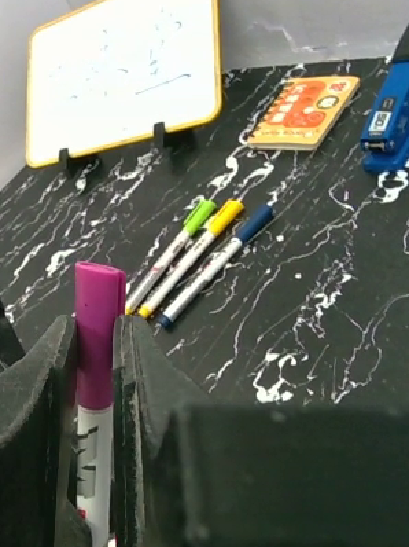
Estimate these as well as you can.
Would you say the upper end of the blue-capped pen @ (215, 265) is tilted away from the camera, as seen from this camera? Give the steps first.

Ends: upper (271, 206); lower (159, 323)
Axis, lower to upper (right, down, forward): (0.66, -0.69, 0.29)
Result: Yes

